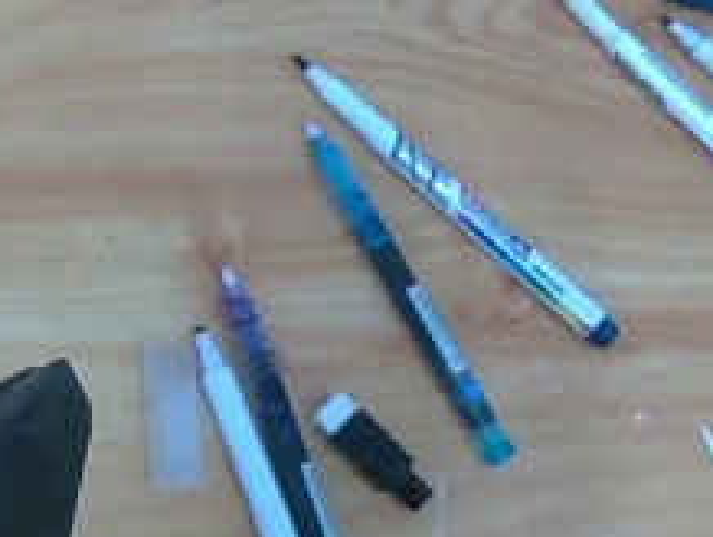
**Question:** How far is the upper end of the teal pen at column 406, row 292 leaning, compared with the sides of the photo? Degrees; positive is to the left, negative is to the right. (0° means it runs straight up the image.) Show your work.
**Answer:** Ends: upper column 308, row 124; lower column 504, row 460
Result: 30

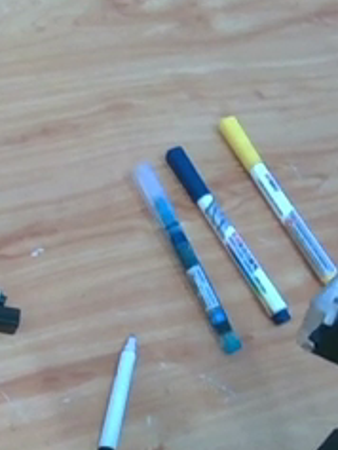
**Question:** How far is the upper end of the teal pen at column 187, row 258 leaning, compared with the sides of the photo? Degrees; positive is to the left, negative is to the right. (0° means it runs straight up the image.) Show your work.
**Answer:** Ends: upper column 138, row 165; lower column 236, row 351
Result: 28

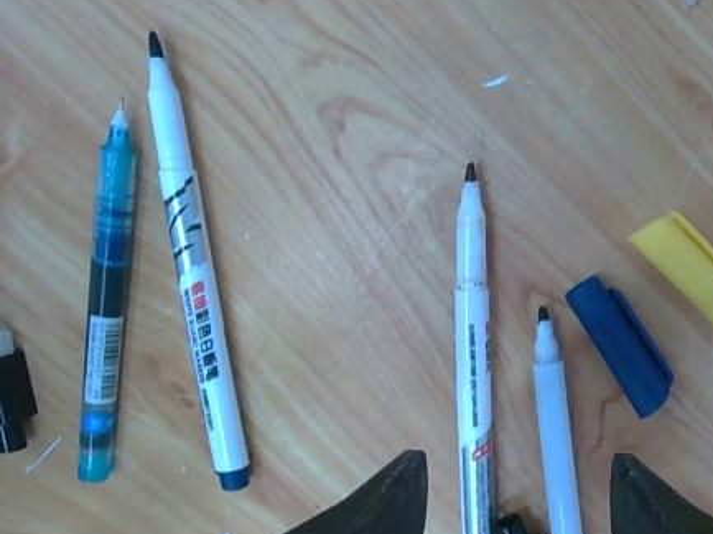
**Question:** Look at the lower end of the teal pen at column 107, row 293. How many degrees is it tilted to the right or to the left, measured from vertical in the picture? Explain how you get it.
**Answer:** Ends: lower column 93, row 480; upper column 123, row 99
Result: to the left by 4 deg

